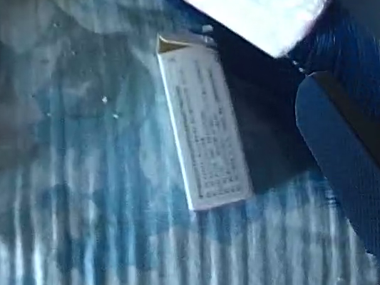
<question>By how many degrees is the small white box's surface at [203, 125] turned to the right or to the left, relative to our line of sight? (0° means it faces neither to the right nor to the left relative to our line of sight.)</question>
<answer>To the left by 2 degrees</answer>
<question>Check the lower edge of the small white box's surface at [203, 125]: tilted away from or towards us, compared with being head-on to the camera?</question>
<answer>Towards us</answer>
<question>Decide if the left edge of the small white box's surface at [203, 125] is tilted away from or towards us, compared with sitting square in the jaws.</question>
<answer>Away from us</answer>
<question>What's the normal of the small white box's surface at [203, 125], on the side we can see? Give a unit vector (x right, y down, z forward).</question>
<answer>(-0.06, -0.16, -0.98)</answer>
